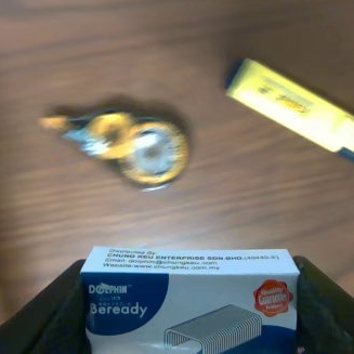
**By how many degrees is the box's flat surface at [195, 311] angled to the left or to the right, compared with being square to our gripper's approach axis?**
0°

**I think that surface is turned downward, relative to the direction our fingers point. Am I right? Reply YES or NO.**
NO

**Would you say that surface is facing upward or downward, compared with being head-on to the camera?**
Down

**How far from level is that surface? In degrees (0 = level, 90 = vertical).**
10°

